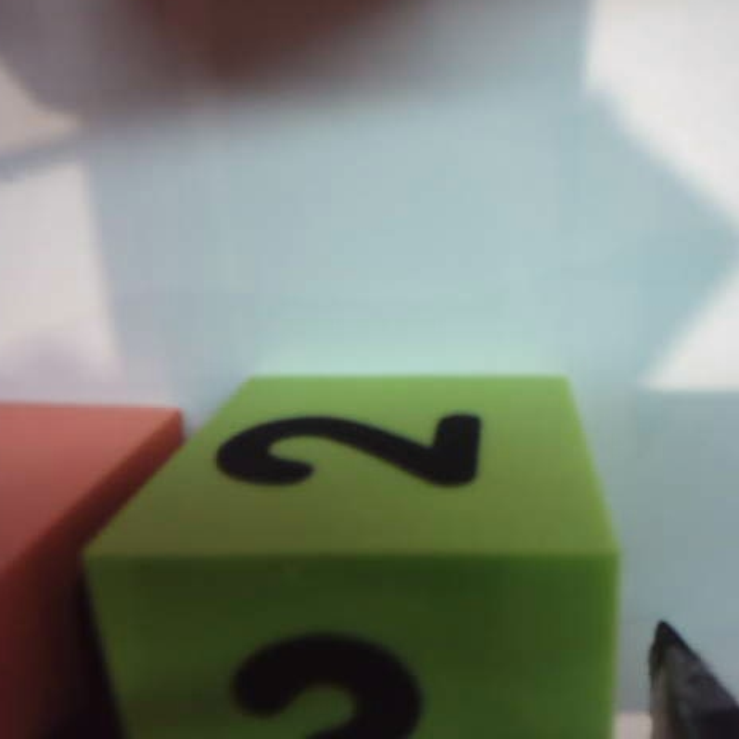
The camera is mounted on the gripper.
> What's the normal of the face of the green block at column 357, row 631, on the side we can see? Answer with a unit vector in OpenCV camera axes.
[-0.15, 0.33, -0.93]
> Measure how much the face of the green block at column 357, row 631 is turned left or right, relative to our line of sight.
11 deg left
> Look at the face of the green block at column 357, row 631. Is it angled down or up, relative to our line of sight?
down
